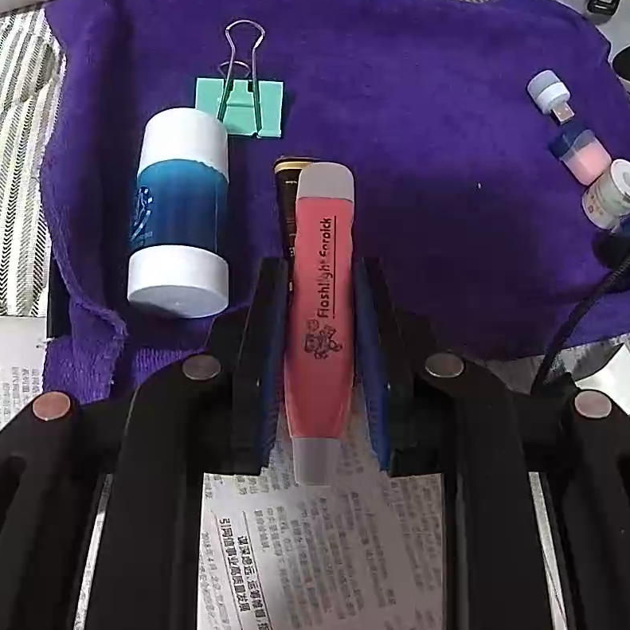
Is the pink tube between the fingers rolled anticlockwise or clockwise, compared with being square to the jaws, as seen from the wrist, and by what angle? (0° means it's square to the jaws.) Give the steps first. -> Ends: upper column 325, row 163; lower column 314, row 485
Axis, lower to upper (right, down, forward): (0.03, -0.99, 0.15)
Fingers: (0.00, -0.57, 0.82)
Result: clockwise by 3 deg
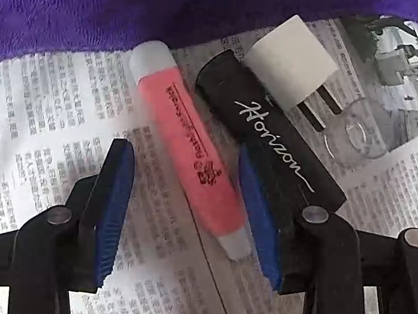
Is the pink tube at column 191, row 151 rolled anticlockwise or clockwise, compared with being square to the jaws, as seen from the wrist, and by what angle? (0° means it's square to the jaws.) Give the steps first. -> Ends: upper column 141, row 43; lower column 244, row 257
Axis, lower to upper (right, down, forward): (-0.43, -0.90, -0.01)
Fingers: (-0.07, -0.52, 0.85)
Result: anticlockwise by 29 deg
